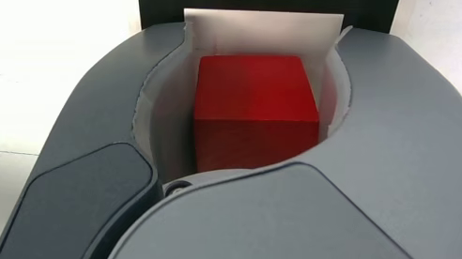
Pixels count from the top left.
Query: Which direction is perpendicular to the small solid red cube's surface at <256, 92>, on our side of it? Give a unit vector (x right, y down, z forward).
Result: (0.02, -0.70, -0.72)
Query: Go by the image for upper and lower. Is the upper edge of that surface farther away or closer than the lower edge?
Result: farther away
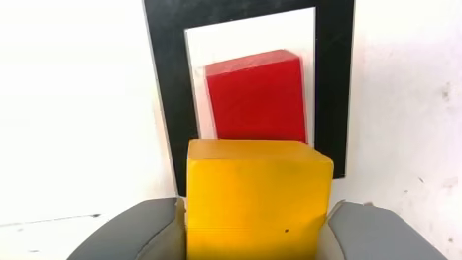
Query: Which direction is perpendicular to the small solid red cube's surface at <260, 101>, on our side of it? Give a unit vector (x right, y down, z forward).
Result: (0.01, 0.24, -0.97)
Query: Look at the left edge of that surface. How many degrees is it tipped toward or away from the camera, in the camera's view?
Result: 5° toward the camera
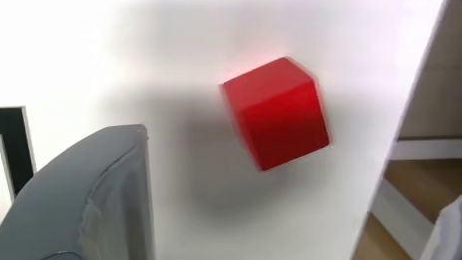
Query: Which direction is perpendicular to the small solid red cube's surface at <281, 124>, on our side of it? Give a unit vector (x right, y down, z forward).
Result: (0.25, 0.41, -0.88)
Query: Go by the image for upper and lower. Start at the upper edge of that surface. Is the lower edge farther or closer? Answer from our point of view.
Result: farther
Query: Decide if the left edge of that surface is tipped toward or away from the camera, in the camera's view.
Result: toward the camera
